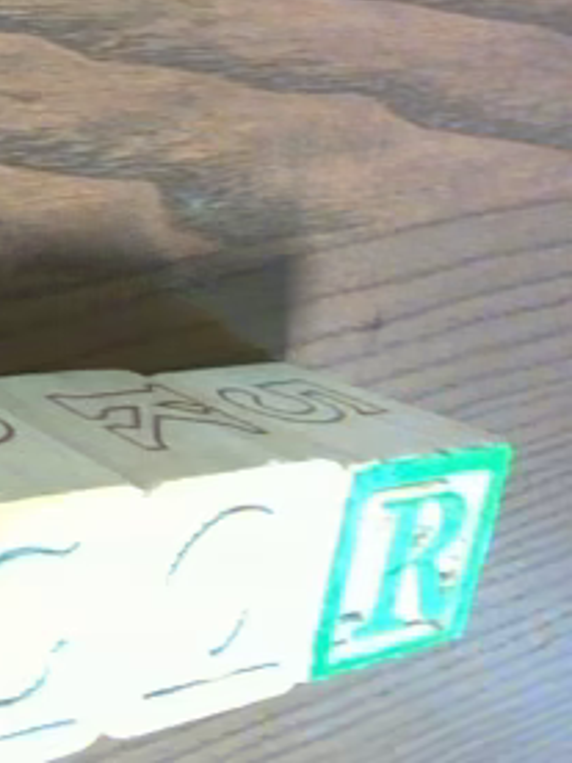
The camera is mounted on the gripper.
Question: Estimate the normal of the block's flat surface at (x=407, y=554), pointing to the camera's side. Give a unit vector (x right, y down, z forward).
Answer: (0.79, 0.31, -0.53)

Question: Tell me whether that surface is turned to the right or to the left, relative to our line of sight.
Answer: to the right

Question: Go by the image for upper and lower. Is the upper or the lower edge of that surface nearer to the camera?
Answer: the upper edge

